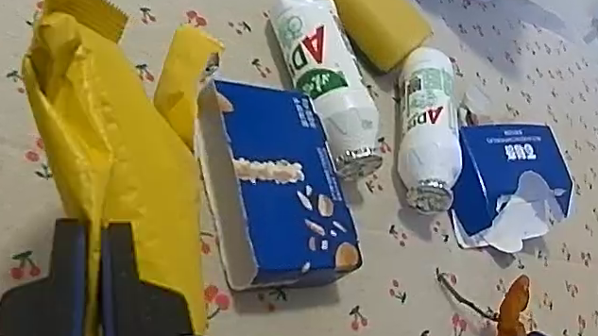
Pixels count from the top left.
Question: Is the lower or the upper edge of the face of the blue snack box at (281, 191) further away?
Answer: Upper

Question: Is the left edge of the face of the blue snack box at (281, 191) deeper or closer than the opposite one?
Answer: Closer

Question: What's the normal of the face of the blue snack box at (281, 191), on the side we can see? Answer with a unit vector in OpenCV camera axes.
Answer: (0.58, -0.49, -0.65)

